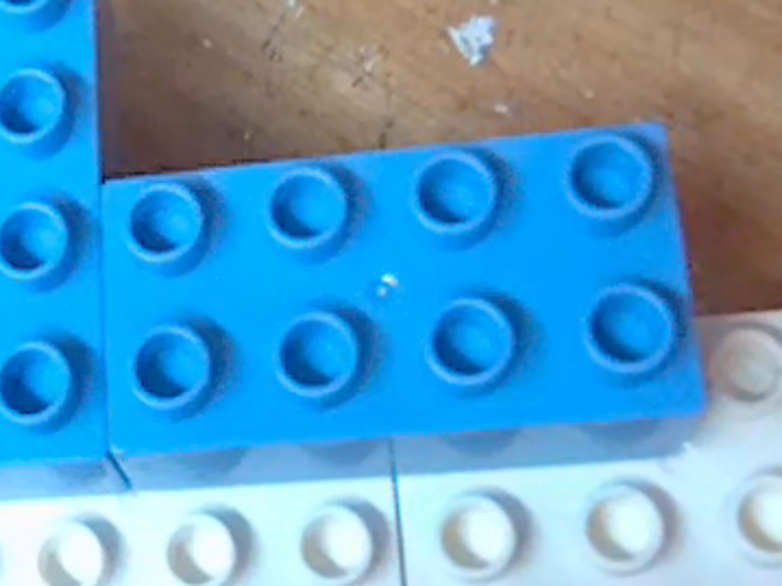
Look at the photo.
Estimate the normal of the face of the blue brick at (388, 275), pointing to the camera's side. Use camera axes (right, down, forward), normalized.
[0.02, -0.31, -0.95]
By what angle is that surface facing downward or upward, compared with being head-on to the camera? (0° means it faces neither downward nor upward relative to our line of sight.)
up by 19 degrees
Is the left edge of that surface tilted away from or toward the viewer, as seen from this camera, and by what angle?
toward by 1 degree
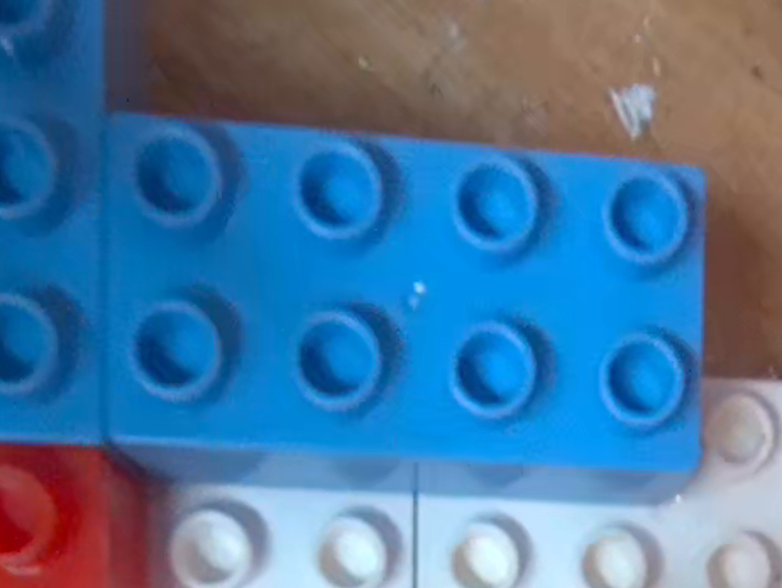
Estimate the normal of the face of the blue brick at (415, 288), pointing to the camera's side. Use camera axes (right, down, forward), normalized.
[-0.01, -0.31, -0.95]
